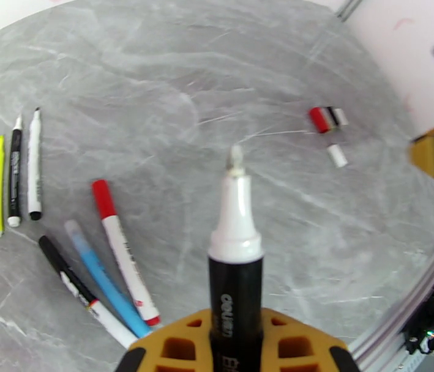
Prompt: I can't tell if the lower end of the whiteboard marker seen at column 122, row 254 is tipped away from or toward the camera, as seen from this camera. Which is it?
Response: toward

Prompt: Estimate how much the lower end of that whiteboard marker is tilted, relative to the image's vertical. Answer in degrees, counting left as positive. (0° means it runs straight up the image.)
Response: -22

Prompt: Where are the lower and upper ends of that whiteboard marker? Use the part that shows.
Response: column 155, row 325 and column 98, row 180

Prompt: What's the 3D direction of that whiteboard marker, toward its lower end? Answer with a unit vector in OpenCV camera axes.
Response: x=0.41, y=0.88, z=-0.23

